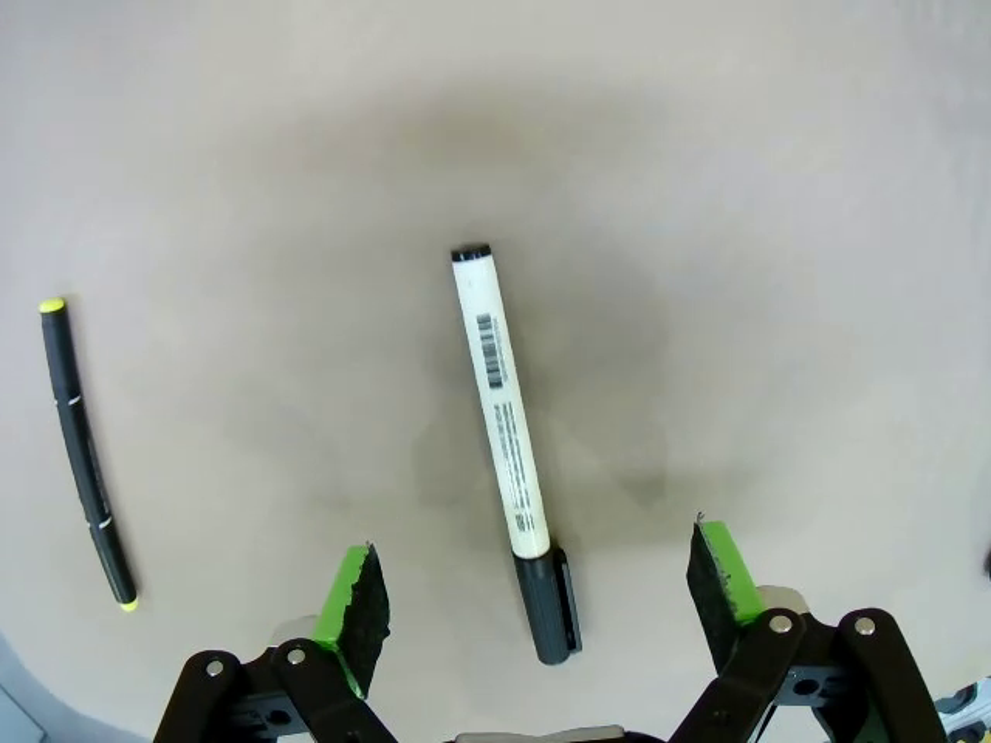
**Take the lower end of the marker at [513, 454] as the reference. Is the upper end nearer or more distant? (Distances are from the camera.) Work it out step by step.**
Ends: upper [466, 245]; lower [559, 663]
Axis, lower to upper (right, down, forward): x=-0.21, y=-0.93, z=-0.30
Result: nearer

